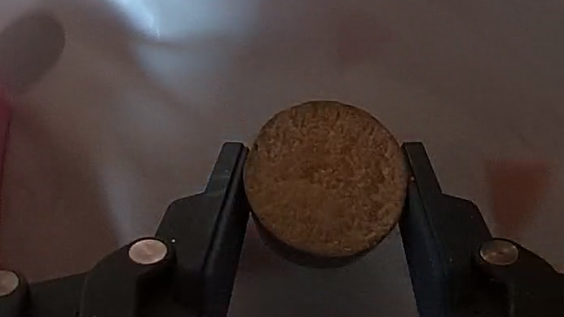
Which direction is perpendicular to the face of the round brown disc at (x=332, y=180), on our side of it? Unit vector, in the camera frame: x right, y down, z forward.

[-0.07, -0.33, -0.94]

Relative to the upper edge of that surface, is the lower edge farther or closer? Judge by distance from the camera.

Closer.

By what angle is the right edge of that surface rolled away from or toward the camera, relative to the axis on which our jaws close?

1° toward the camera.

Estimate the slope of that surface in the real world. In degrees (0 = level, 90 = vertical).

6°.

